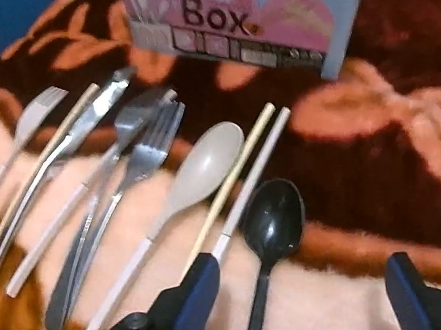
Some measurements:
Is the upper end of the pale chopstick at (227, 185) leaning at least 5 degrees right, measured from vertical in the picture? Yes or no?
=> Yes
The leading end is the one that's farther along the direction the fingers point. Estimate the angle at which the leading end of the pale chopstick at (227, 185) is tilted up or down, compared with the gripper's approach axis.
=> 45 degrees up
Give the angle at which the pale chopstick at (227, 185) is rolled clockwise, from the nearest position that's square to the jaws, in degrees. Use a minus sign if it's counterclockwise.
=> 27
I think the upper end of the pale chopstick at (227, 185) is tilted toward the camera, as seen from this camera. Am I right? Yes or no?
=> No
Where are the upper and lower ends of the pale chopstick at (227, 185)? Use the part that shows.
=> (272, 103) and (186, 269)
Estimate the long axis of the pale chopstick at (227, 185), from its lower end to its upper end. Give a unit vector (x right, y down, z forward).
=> [0.45, -0.80, 0.40]
